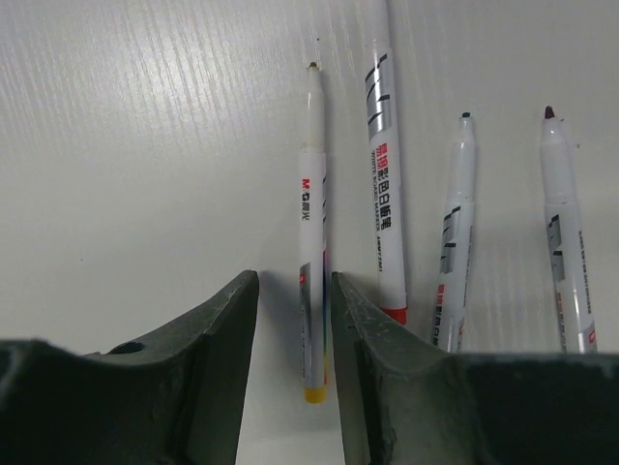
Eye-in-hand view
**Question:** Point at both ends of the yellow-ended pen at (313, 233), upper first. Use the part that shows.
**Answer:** (313, 62) and (312, 403)

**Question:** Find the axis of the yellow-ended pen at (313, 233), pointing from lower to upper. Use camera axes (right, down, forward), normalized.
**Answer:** (0.00, -0.98, -0.18)

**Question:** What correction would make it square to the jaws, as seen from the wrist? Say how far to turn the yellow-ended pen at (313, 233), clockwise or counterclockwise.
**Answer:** 0°

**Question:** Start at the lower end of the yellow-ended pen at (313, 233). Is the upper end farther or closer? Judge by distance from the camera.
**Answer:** closer

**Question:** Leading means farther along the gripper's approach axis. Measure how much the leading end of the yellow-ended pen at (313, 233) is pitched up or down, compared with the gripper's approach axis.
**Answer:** 51° up

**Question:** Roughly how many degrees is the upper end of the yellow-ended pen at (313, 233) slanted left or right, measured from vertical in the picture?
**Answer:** 0°

